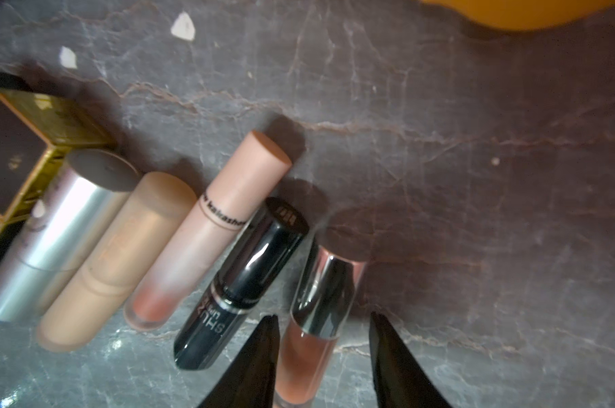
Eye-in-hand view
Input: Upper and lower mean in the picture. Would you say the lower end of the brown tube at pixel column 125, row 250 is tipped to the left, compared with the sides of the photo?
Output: Yes
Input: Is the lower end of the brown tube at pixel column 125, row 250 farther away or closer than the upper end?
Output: Farther away
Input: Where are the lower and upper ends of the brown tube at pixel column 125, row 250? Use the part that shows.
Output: column 53, row 351 and column 176, row 177
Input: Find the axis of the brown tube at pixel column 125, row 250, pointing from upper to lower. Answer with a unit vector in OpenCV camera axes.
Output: x=-0.65, y=0.73, z=0.21
